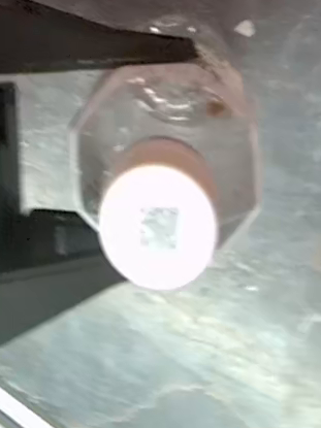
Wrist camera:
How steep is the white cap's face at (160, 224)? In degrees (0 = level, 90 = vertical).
8 degrees
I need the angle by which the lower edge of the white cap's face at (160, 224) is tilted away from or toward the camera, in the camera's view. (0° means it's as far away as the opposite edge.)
19 degrees away
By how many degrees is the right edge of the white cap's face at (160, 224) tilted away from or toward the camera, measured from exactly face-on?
2 degrees toward
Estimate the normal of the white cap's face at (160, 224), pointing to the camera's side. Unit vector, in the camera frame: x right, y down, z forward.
(-0.03, 0.31, -0.95)
